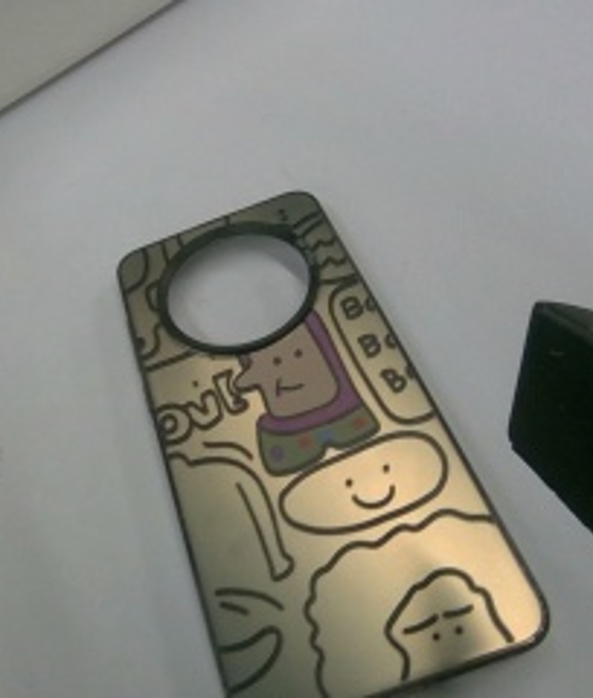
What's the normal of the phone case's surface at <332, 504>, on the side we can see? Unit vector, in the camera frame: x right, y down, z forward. x=-0.10, y=-0.53, z=-0.84
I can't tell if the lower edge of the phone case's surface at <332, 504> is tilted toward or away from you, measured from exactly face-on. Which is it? toward me
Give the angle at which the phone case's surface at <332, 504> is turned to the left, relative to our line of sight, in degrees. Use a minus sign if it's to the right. 3
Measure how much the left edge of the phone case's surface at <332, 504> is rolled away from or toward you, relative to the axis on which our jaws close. away from me by 14°
